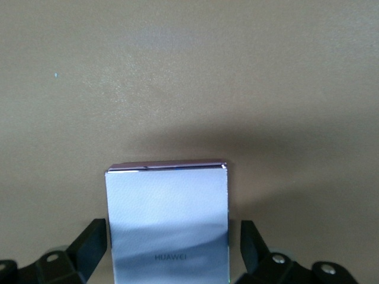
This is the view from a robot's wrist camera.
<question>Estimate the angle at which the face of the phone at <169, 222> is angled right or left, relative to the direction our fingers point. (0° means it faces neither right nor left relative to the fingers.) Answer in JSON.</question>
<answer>{"direction": "none", "degrees": 0}</answer>
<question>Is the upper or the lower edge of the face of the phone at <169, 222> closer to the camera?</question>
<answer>upper</answer>
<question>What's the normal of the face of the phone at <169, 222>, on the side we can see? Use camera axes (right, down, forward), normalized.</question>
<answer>x=0.01, y=0.09, z=-1.00</answer>
